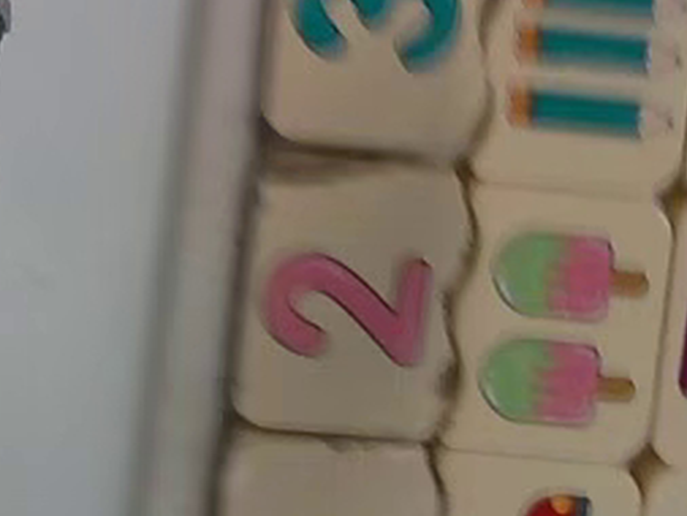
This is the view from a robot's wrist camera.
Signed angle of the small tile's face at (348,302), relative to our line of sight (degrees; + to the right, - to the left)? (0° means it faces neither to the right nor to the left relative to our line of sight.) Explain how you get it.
Normal (right, down, forward): x=0.10, y=0.32, z=-0.94
Result: 6
